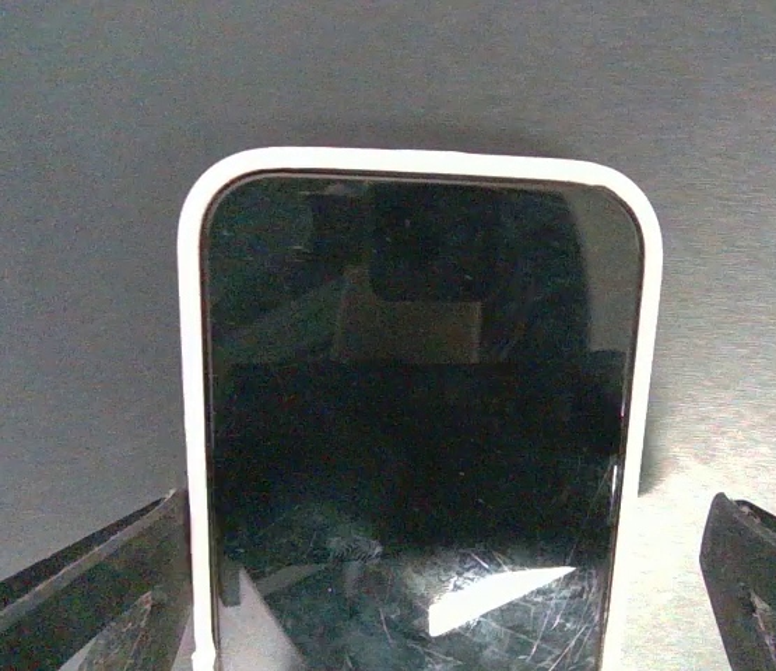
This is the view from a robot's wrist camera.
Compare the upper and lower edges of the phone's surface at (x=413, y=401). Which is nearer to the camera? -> upper
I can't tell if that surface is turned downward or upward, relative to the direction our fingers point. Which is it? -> up
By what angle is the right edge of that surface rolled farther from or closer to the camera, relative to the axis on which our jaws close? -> farther by 5°
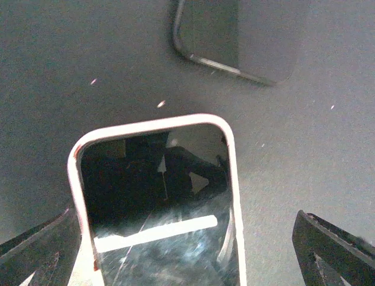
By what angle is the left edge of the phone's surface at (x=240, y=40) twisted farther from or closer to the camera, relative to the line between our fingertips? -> closer by 20°
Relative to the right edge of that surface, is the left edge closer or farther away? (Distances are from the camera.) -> closer
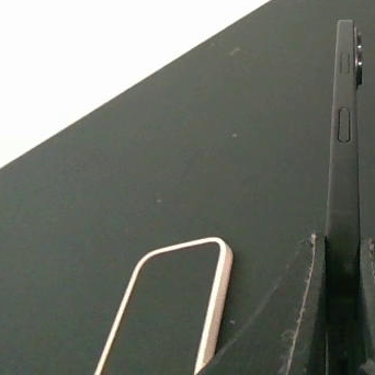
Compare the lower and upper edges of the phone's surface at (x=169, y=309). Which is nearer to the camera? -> lower
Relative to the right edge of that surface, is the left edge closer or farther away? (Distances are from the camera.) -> farther away
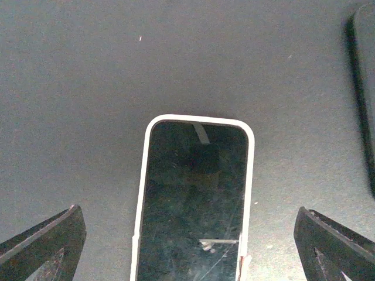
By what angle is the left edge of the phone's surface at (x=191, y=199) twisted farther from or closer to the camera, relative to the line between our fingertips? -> closer by 1°
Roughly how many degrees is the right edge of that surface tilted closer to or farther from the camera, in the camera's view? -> farther by 1°
